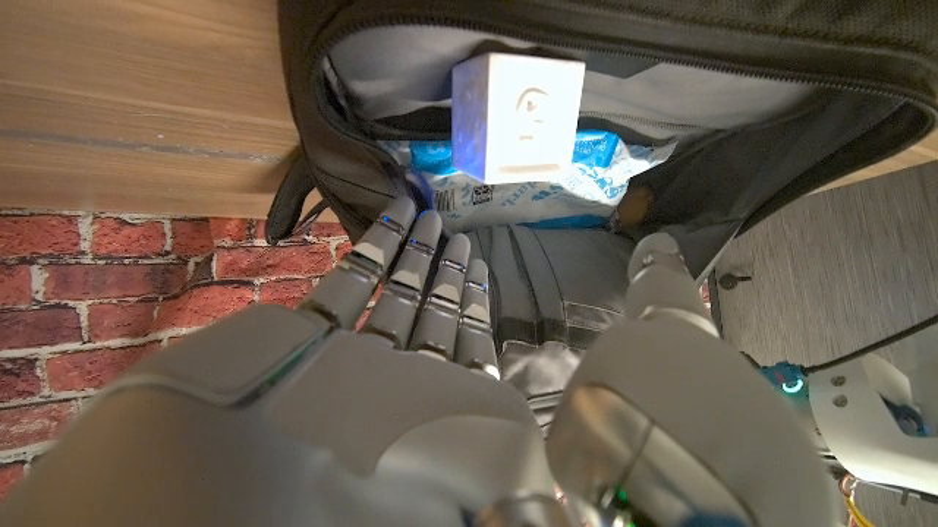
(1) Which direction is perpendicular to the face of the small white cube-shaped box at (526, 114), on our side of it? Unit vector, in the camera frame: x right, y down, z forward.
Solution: x=0.37, y=0.36, z=-0.86
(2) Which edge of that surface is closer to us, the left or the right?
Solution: left
